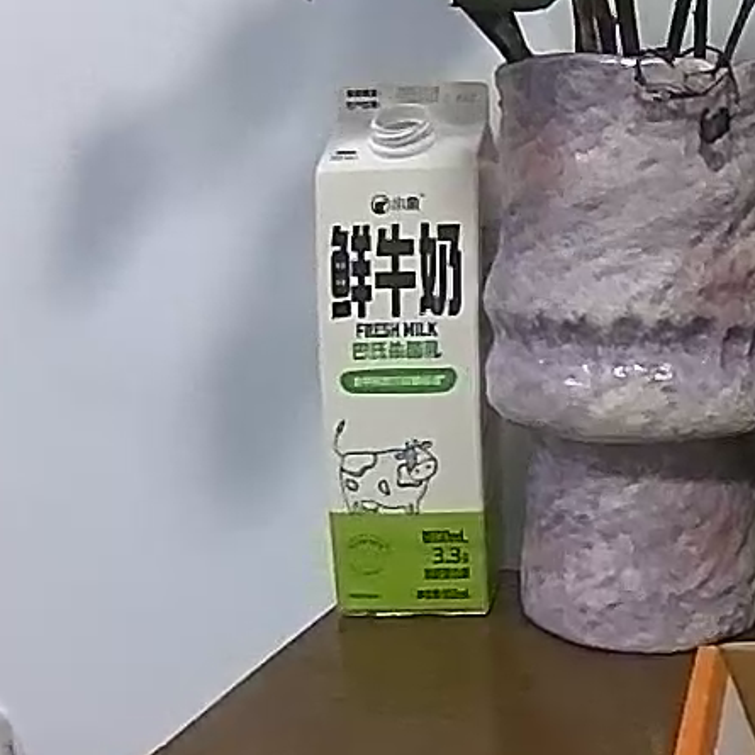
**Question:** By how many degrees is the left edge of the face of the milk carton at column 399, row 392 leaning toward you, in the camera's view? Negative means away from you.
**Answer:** -12

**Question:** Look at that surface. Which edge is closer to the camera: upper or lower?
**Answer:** Upper.

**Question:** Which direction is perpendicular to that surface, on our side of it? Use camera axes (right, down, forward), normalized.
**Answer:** [-0.22, 0.18, -0.96]

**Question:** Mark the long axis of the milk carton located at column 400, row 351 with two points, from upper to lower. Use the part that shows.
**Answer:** column 394, row 85 and column 421, row 617

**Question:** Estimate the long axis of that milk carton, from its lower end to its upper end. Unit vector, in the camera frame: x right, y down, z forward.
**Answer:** [-0.07, -0.99, -0.16]

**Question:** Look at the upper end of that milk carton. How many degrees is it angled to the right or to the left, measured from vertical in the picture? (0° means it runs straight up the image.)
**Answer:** Left by 3°.

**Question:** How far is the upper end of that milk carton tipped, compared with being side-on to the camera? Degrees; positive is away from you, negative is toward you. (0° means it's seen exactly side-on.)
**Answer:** -8

